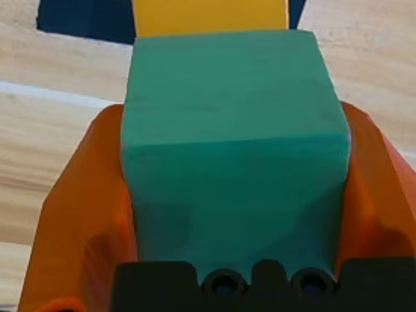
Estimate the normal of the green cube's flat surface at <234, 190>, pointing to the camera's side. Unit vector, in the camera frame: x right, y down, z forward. (0.03, 0.62, -0.78)
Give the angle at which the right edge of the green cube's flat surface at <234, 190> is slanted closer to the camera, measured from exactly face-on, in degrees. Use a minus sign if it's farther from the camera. -5
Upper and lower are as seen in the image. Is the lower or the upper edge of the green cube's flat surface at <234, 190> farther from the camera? the lower edge
